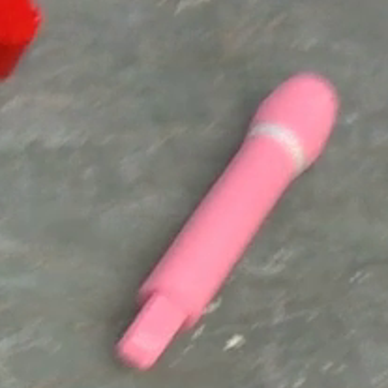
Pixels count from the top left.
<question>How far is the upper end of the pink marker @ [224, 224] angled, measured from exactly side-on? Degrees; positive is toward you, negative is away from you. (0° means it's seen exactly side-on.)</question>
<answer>-42</answer>
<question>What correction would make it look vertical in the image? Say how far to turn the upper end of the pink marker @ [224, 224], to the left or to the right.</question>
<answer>turn it 34° to the left</answer>
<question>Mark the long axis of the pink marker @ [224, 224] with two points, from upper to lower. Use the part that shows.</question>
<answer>[324, 79] and [129, 364]</answer>
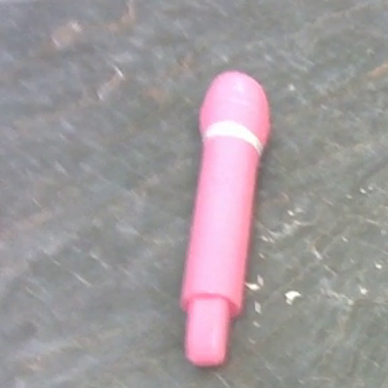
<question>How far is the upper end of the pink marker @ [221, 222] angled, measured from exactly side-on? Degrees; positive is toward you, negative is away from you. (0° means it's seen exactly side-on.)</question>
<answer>-42</answer>
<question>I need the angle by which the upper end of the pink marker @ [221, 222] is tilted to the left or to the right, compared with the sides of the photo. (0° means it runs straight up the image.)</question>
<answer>7° to the right</answer>
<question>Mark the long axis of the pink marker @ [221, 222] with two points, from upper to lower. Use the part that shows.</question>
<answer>[239, 72] and [203, 366]</answer>
